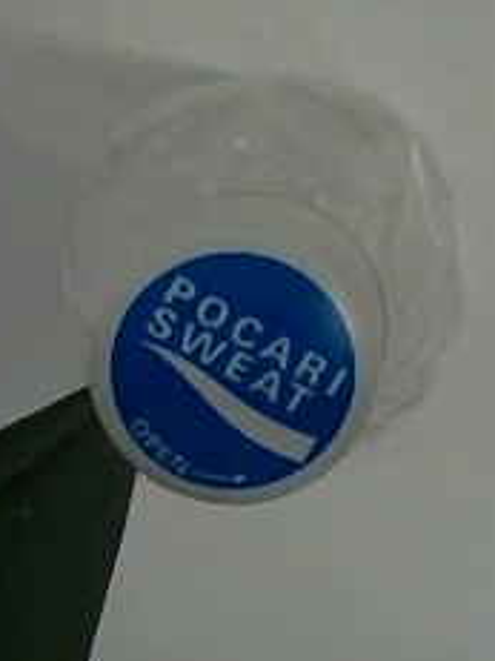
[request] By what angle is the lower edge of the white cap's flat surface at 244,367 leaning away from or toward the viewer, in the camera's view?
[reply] 10° away
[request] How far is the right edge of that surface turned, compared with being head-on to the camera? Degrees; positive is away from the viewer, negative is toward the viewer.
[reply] -8
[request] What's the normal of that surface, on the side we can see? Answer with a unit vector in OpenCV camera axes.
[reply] x=-0.13, y=0.14, z=-0.98
